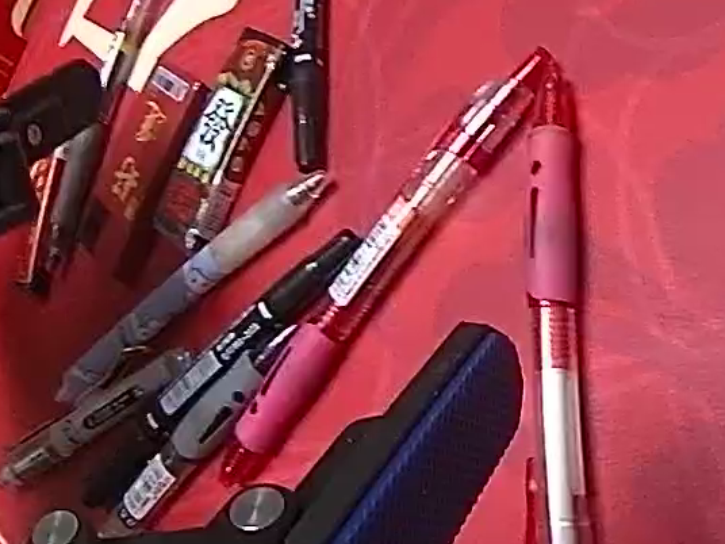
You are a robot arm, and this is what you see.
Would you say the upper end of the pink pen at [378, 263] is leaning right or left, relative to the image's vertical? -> Right.
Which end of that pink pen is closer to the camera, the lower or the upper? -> Upper.
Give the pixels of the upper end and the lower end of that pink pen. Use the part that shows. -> [547, 52] and [229, 484]
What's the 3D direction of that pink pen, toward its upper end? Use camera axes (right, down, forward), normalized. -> (0.61, -0.77, -0.21)
